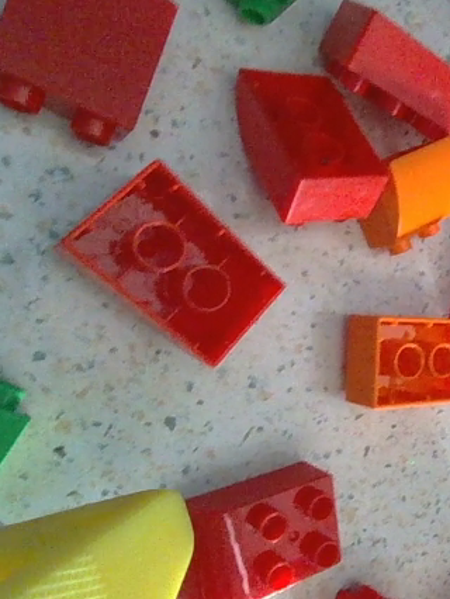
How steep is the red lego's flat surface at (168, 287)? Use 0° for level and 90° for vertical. 3 degrees
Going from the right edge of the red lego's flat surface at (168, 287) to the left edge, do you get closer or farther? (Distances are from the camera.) Closer
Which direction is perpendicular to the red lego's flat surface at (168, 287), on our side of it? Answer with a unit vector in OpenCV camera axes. (0.28, -0.03, -0.96)
